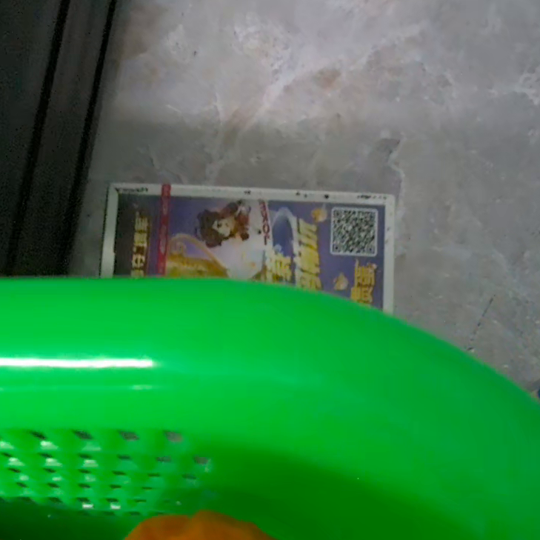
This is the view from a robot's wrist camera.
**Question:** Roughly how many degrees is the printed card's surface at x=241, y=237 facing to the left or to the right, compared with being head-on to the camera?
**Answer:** Right by 4°

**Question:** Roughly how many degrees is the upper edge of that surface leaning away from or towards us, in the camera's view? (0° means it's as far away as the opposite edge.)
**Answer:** Away by 29°

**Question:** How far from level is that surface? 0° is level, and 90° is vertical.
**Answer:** 2°

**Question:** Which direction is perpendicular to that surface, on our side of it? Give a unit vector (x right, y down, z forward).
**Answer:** (0.12, -0.43, -0.90)

